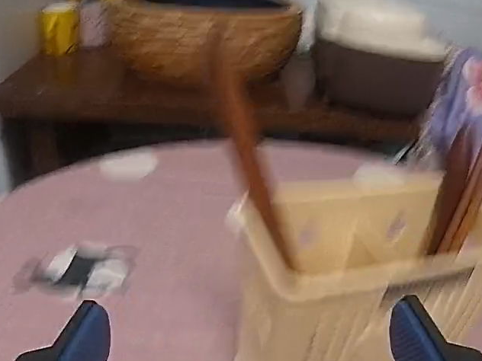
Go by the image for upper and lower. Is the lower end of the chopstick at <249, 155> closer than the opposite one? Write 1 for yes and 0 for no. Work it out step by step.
Ends: lower <289, 273>; upper <209, 38>
Axis, upper to lower (right, down, forward): [0.31, 0.89, 0.32]
Result: 0

